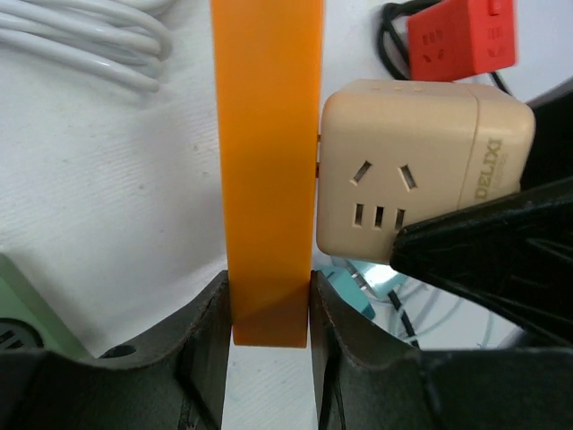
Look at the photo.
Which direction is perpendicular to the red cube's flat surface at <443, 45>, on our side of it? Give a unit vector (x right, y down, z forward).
[-0.82, 0.35, -0.46]

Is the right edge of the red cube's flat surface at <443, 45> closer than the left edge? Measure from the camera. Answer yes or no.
Yes.

